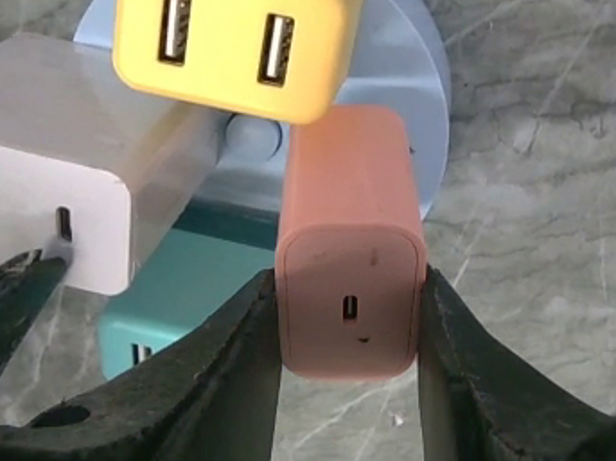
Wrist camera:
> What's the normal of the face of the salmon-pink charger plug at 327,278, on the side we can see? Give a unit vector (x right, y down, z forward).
x=-0.03, y=0.57, z=-0.82
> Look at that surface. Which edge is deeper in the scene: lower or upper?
lower
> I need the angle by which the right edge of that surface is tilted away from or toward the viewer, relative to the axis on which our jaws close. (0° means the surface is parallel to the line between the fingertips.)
3 degrees away
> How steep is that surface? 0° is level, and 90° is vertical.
8 degrees
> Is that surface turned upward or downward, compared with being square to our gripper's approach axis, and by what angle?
18 degrees up
